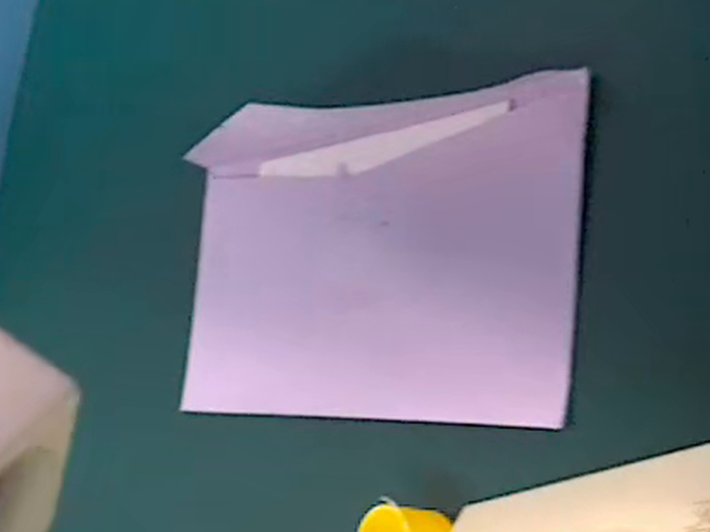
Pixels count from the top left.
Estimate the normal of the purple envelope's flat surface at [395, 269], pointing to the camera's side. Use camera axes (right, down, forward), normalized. (-0.73, -0.19, -0.65)
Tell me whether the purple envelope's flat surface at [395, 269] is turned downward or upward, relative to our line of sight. Up.
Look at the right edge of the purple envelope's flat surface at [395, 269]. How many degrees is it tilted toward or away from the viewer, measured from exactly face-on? 47° toward.
